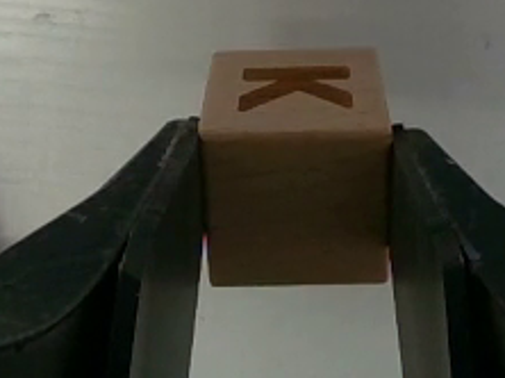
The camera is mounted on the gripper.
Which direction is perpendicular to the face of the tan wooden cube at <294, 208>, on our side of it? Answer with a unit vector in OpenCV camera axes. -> [-0.04, 0.54, -0.84]
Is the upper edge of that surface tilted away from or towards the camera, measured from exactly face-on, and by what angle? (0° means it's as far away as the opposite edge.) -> Towards the camera by 34°.
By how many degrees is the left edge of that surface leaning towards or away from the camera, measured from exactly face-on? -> 0°.
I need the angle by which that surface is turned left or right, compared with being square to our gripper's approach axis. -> Right by 1°.
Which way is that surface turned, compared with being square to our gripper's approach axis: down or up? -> Up.
